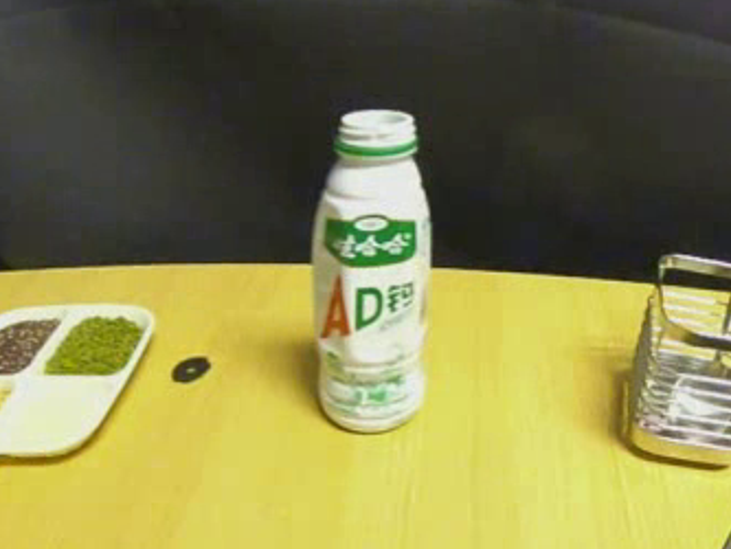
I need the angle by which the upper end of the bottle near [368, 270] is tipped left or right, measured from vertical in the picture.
Right by 2 degrees
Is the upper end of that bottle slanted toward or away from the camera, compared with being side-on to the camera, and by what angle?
Toward by 23 degrees
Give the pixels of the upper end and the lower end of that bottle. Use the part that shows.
[379, 110] and [368, 431]
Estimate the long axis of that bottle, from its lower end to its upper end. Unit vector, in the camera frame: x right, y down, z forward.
[0.01, -0.93, -0.37]
